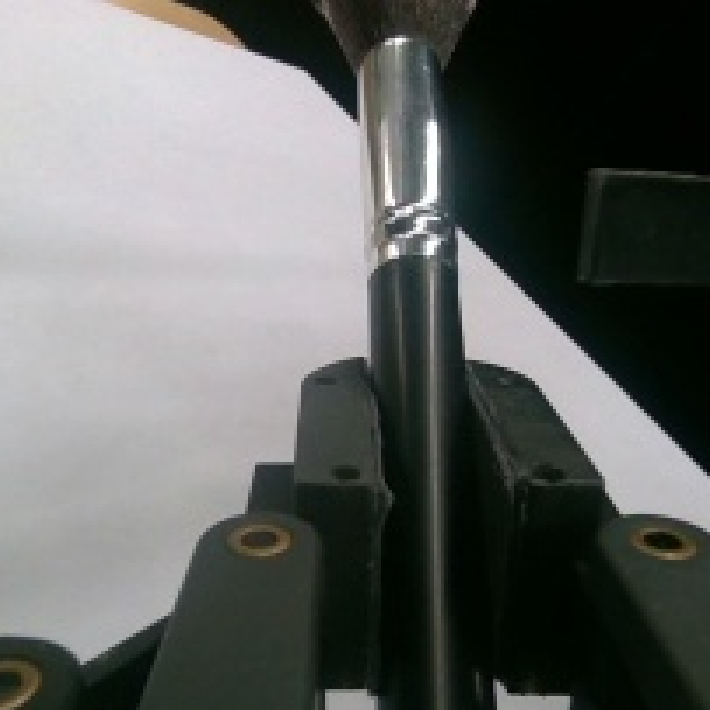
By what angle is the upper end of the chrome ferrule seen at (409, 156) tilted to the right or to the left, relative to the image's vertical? 3 deg left
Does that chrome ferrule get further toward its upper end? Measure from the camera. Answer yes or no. Yes
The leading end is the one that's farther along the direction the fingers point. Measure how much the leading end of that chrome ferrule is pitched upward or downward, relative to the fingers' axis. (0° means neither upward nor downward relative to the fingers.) 45 deg up
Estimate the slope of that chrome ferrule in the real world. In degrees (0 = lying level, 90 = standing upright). 21 deg
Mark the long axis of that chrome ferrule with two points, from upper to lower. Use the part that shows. (401, 38) and (415, 265)
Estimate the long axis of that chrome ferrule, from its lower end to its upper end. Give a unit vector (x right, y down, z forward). [-0.01, -0.86, 0.52]
